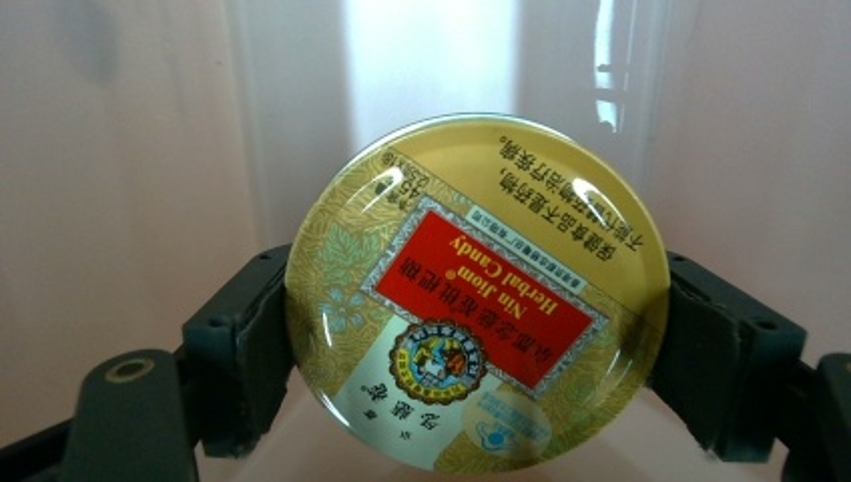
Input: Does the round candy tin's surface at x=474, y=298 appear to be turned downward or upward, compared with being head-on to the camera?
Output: down
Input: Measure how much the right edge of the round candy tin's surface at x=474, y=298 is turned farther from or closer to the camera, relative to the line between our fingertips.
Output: closer by 1 degree
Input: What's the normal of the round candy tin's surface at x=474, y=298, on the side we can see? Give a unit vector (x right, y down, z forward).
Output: [-0.02, 0.25, -0.97]
